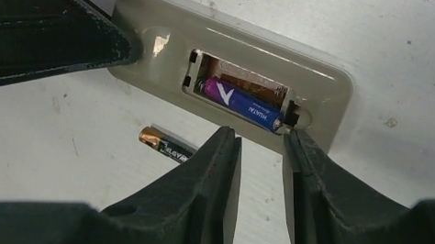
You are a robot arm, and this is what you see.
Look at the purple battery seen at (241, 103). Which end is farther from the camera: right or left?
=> the left end
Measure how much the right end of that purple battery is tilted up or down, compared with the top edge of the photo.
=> 28 degrees down
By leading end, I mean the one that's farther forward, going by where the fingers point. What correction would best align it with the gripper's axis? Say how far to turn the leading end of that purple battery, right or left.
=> turn it 57 degrees right
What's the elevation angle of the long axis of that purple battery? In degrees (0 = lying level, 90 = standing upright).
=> 6 degrees
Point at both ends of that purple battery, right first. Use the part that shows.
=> (281, 124) and (202, 82)
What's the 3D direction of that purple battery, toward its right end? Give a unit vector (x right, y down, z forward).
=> x=0.80, y=0.46, z=-0.40
